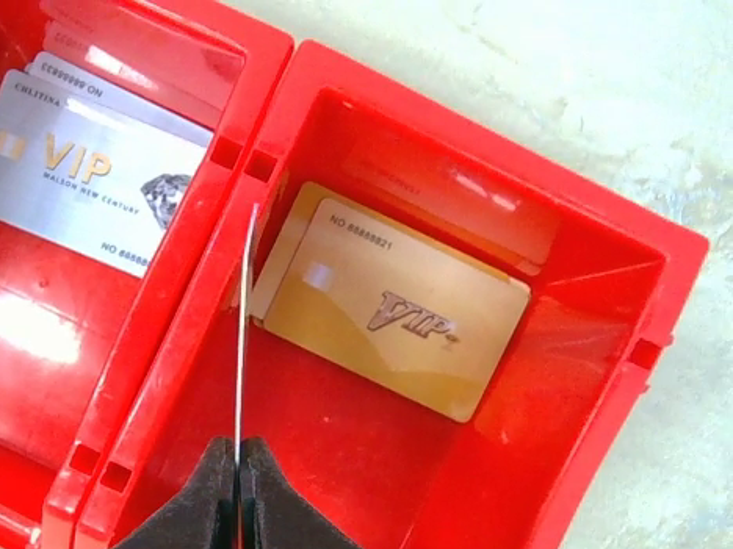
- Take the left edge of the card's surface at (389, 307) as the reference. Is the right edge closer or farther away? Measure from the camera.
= Farther away.
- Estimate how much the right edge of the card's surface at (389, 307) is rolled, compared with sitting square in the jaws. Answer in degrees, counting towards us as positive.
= 0
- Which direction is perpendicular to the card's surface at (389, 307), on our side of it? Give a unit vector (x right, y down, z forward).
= x=0.19, y=-0.10, z=-0.98
